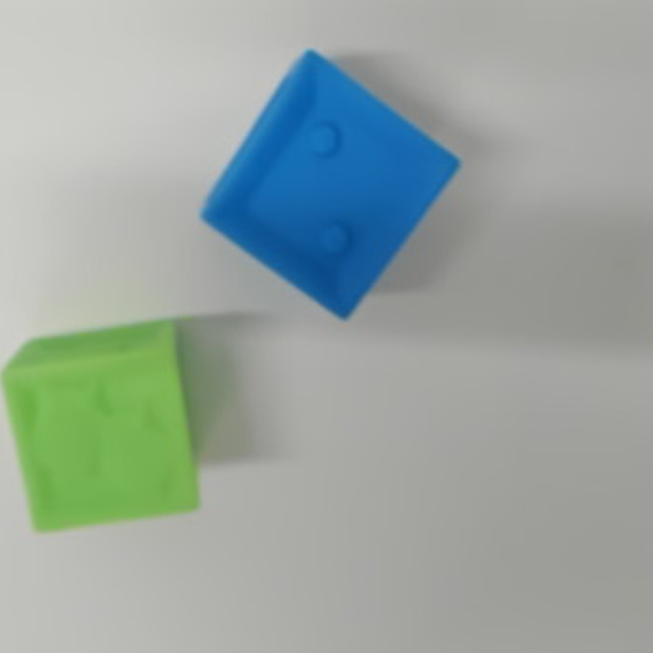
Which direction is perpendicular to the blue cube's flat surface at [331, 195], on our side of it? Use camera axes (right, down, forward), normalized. x=0.09, y=0.11, z=-0.99
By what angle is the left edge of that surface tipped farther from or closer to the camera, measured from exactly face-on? closer by 5°
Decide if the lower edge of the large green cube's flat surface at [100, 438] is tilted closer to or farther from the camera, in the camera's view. farther
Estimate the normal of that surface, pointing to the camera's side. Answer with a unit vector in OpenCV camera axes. x=0.12, y=0.14, z=-0.98
